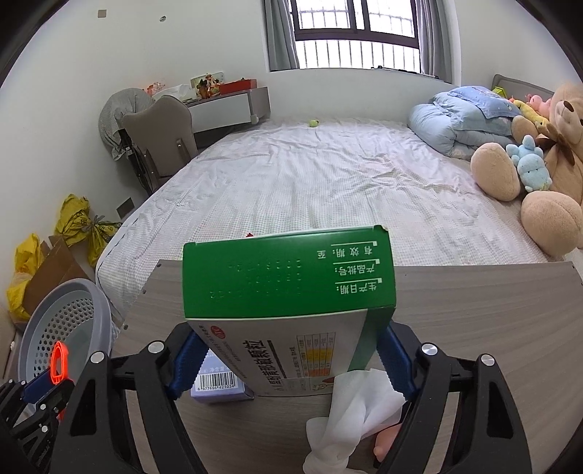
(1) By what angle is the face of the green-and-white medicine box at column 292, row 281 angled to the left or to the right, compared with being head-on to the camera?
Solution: 3 degrees left
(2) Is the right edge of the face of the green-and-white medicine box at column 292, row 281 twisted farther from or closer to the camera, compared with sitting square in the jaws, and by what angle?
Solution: 3 degrees closer
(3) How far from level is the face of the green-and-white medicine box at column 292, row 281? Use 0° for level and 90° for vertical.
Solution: 34 degrees
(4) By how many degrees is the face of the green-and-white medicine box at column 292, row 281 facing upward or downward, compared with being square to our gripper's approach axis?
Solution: 28 degrees up
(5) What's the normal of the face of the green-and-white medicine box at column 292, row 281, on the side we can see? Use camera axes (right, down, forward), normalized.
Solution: (-0.06, -0.28, -0.96)
